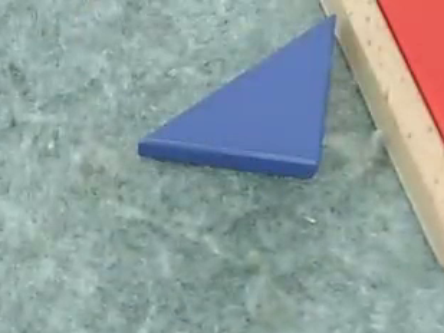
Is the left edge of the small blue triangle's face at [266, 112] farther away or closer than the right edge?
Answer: closer
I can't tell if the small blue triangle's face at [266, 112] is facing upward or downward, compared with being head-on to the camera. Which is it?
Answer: upward
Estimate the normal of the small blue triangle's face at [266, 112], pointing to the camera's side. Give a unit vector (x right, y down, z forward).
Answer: (0.12, -0.54, -0.84)
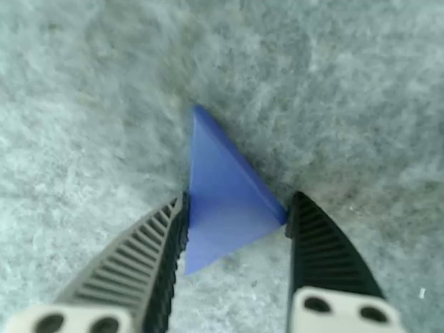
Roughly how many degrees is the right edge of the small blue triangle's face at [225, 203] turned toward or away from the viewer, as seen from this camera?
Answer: toward the viewer by 9°
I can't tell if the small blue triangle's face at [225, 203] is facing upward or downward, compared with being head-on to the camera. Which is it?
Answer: downward
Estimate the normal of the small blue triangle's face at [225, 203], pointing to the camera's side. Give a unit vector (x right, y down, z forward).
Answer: (-0.14, 0.42, -0.90)
